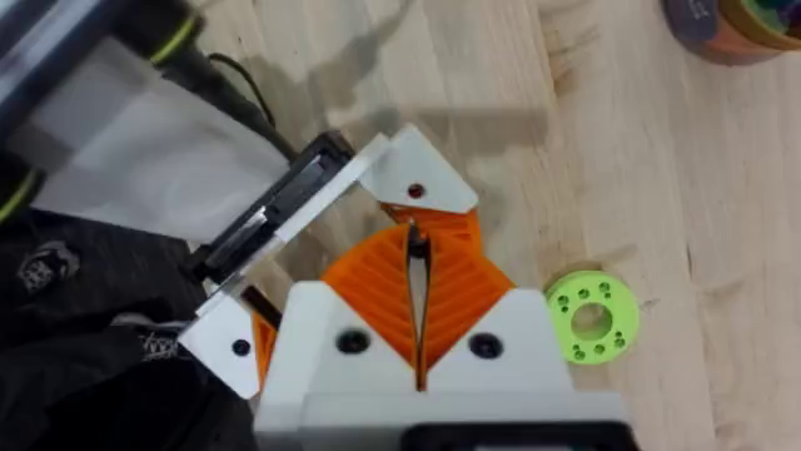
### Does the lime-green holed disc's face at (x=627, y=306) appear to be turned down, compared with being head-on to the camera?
yes

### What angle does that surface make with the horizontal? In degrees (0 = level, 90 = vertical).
1 degree

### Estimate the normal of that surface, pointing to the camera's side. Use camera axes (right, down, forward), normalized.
x=-0.04, y=0.23, z=-0.97

